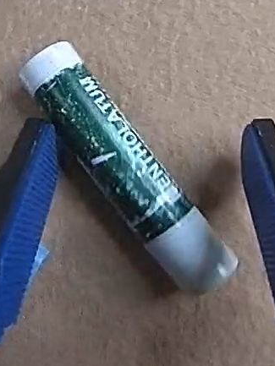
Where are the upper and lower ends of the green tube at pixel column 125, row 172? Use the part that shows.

column 35, row 54 and column 220, row 285

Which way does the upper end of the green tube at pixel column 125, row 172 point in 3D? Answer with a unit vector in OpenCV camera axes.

x=-0.62, y=-0.79, z=-0.01

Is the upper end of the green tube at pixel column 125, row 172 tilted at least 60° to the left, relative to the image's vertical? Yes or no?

No

